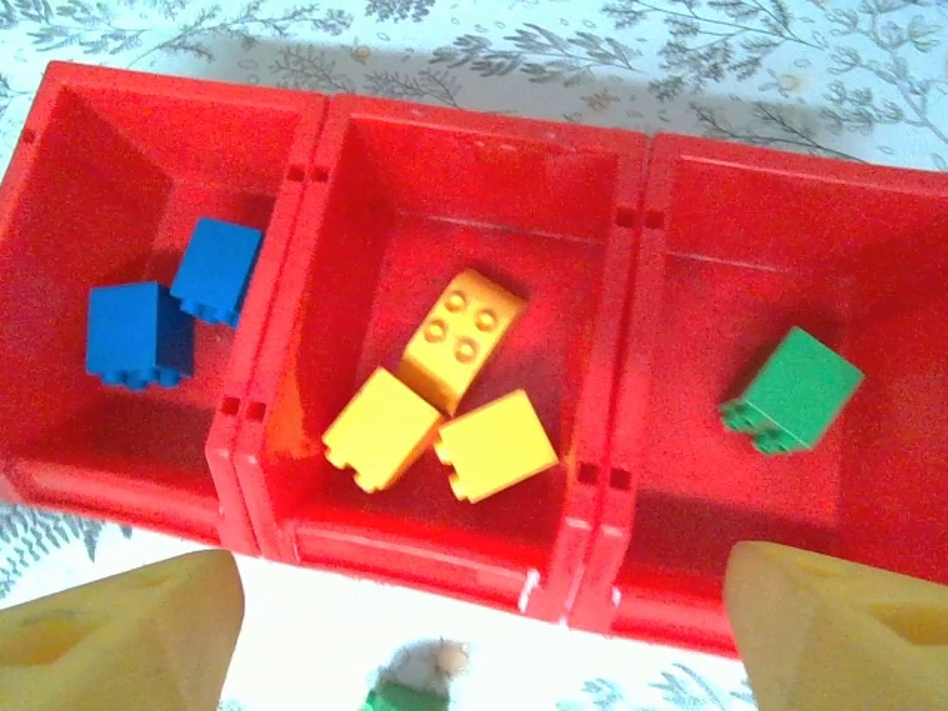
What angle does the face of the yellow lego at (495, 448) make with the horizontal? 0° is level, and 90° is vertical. 2°.
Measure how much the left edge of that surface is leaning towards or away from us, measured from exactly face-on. Away by 3°.
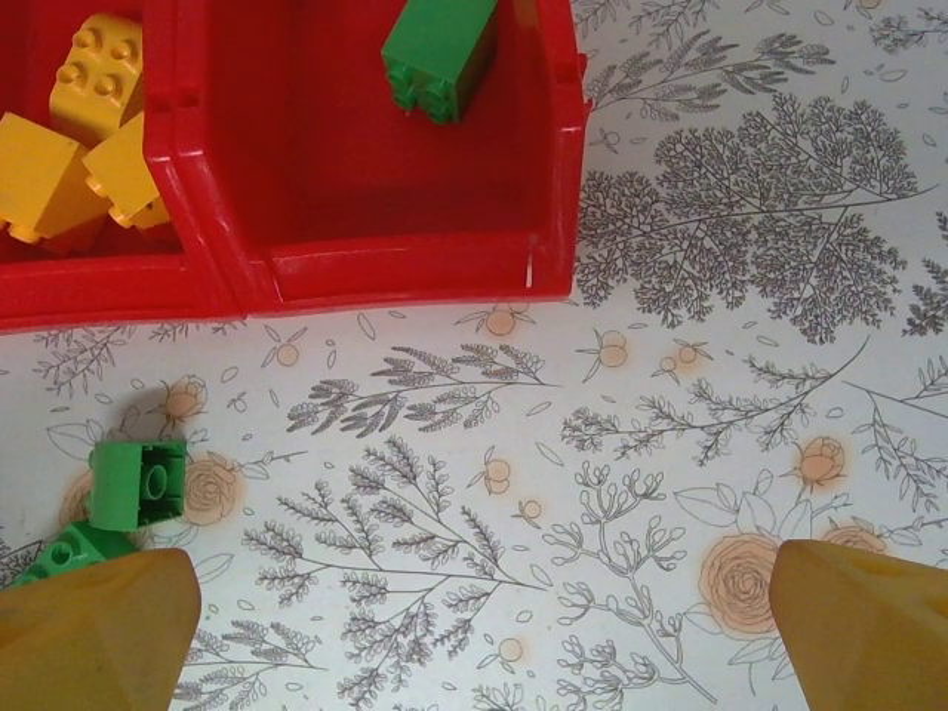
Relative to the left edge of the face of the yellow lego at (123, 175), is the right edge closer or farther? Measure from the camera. Closer.
